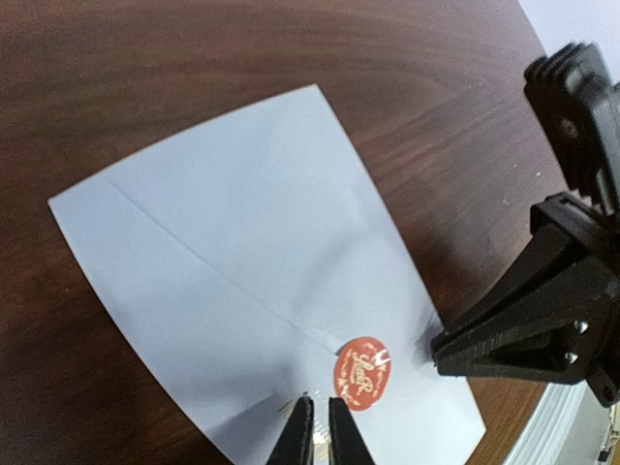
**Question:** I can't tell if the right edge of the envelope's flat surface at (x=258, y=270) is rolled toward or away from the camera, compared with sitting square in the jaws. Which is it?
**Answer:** away

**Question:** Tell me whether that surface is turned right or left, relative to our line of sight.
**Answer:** right

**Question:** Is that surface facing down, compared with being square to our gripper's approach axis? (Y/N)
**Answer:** N

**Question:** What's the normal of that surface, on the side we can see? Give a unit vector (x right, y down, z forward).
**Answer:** x=0.50, y=-0.16, z=-0.85

